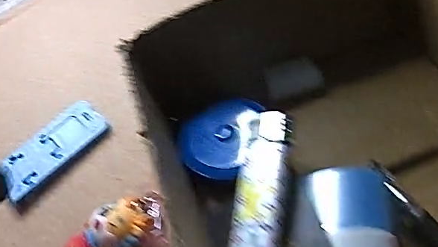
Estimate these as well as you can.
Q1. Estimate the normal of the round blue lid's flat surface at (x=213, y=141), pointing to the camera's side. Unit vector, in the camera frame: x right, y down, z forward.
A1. [-0.29, -0.63, -0.72]

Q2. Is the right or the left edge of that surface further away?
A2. Left

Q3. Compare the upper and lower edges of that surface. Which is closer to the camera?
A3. Lower

